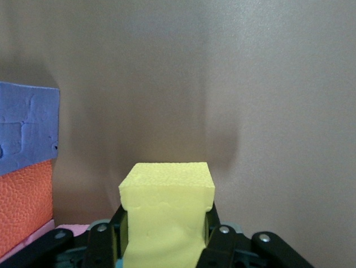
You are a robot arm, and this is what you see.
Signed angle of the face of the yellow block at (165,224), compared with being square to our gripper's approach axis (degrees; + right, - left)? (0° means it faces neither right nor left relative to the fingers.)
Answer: 3
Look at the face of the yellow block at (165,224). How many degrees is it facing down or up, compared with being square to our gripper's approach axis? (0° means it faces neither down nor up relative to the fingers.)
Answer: 4° down
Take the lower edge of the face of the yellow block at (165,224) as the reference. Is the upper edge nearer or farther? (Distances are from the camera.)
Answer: nearer
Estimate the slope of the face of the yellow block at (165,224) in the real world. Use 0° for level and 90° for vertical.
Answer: 8°
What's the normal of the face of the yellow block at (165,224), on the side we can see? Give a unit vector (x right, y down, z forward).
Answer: x=0.03, y=0.15, z=-0.99
